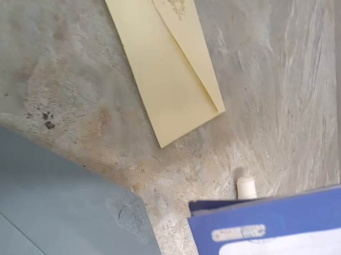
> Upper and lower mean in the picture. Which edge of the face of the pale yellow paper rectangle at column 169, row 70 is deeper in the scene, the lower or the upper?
upper
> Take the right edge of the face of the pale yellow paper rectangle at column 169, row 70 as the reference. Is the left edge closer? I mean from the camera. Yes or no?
yes
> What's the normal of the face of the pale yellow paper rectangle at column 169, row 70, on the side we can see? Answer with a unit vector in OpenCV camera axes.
(0.61, -0.19, -0.77)
